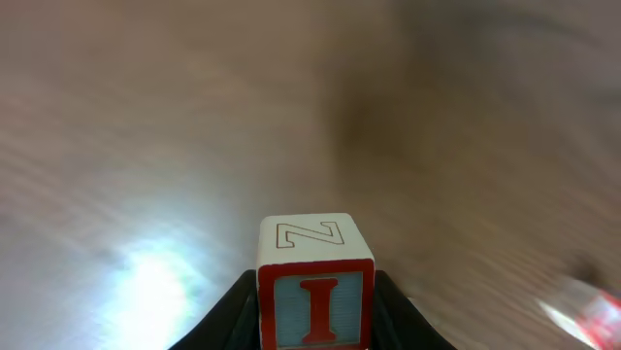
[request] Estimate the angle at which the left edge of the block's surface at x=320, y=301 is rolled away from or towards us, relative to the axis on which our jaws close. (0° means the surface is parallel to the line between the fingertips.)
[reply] towards us by 8°
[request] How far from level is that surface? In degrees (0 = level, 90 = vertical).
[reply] 8°
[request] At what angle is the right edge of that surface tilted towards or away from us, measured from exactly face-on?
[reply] away from us by 11°
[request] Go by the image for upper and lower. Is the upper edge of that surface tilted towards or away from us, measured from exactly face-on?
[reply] towards us
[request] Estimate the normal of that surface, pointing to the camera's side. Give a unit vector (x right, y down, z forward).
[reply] x=0.13, y=0.22, z=-0.97
